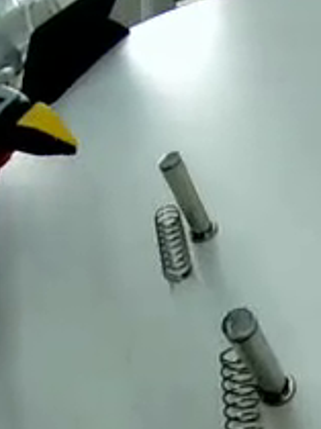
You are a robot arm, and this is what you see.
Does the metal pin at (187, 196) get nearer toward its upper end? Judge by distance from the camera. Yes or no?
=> yes
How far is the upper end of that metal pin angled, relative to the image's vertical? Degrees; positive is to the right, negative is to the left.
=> -26
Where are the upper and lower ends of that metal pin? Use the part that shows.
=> (166, 154) and (208, 238)
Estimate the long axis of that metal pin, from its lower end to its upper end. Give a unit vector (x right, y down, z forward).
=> (-0.41, -0.67, -0.62)
